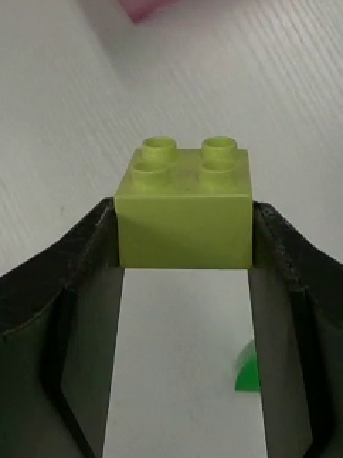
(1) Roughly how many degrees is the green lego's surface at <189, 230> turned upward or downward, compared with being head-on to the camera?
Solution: Down by 29 deg
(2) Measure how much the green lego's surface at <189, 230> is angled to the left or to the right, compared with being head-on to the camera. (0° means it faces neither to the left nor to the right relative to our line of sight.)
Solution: Left by 4 deg
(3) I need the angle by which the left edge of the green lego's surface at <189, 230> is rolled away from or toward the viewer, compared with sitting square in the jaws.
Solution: Away by 3 deg
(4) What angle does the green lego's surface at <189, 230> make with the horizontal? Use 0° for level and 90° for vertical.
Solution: 24 deg
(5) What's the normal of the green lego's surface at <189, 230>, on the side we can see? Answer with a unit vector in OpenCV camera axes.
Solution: [-0.08, 0.48, -0.87]
